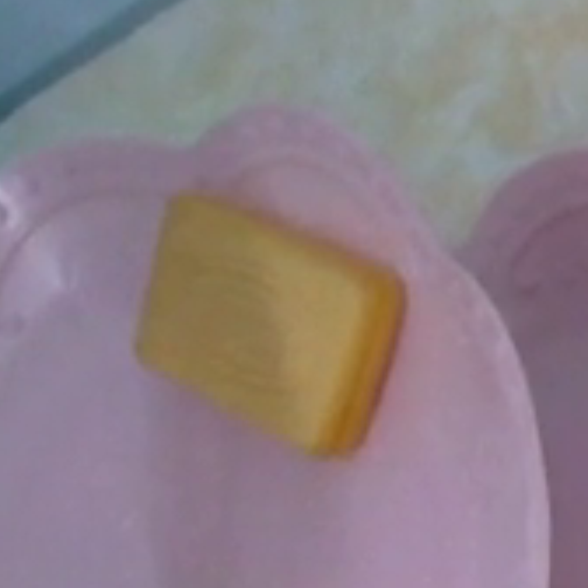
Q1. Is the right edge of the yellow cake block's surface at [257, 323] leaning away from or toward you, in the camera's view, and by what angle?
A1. 56 deg toward

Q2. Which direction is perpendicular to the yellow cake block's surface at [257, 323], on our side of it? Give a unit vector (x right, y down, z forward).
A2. (-0.80, -0.18, -0.57)

